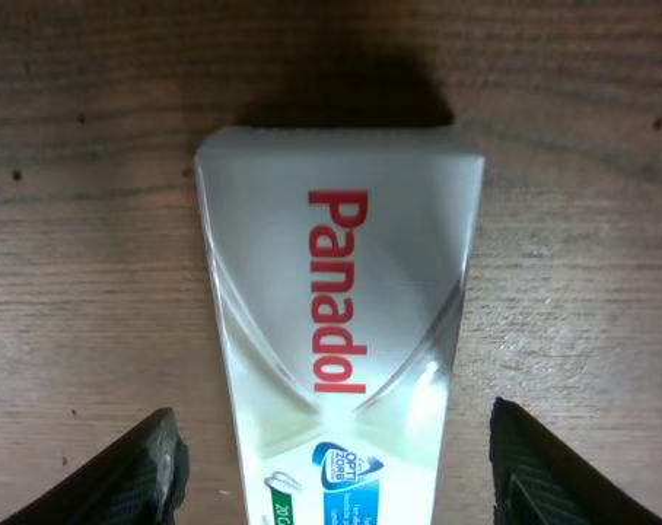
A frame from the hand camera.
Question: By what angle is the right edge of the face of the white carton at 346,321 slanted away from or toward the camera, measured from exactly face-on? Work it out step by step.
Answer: Normal (right, down, forward): (-0.03, 0.43, -0.90)
Result: 0 degrees

